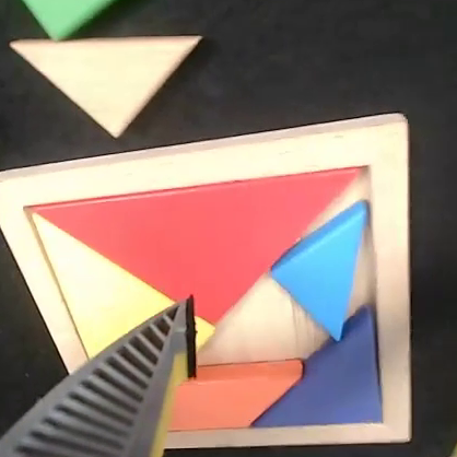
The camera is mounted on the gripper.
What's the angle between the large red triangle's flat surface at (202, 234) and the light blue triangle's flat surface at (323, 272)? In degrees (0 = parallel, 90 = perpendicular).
1 deg

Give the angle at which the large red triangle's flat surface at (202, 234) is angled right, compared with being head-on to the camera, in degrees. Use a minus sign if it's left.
-8

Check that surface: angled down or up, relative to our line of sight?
down

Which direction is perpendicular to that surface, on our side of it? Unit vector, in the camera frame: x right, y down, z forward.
x=-0.08, y=0.46, z=-0.88

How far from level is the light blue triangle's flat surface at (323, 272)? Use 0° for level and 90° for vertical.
1 deg

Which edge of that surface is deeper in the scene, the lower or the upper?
lower

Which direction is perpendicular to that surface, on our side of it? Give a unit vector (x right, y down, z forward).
x=-0.06, y=0.46, z=-0.89

